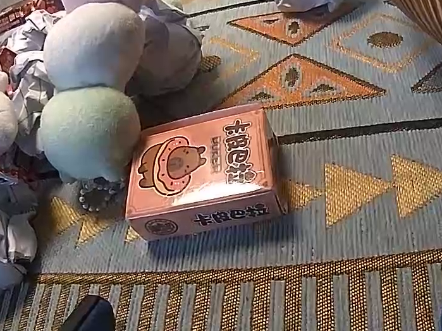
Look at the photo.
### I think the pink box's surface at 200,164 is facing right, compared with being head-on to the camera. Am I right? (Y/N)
N

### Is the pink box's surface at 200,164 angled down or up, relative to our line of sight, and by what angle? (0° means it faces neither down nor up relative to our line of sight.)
up by 40 deg

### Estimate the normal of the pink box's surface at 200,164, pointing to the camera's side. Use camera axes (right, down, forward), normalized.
(-0.29, -0.60, -0.74)

